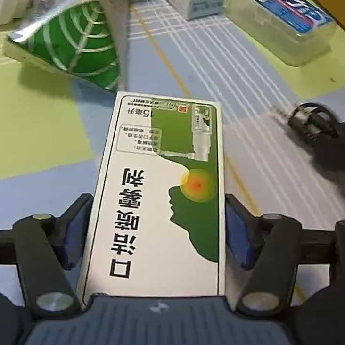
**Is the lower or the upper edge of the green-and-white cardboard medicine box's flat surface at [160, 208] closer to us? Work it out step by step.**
Normal (right, down, forward): (0.09, -0.53, -0.84)
Result: lower

